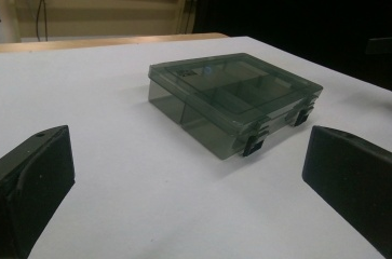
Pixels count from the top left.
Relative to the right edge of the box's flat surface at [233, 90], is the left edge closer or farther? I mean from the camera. closer
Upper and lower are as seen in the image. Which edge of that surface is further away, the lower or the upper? the upper edge
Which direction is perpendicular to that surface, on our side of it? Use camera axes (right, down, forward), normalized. x=0.24, y=-0.81, z=-0.53
